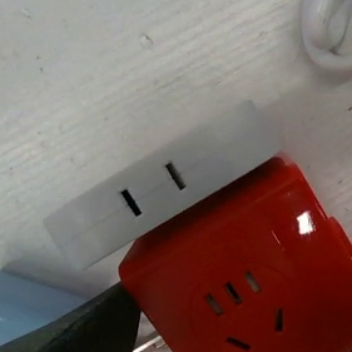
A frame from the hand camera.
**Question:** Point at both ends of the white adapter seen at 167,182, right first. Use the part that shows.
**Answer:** 269,121 and 56,248

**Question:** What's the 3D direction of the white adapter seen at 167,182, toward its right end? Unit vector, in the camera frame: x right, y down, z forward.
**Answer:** x=0.84, y=-0.52, z=-0.15

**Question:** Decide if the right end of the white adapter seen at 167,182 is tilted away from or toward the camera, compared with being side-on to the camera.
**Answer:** Toward.

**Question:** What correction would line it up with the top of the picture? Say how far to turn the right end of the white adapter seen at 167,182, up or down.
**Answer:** Turn it 31° down.

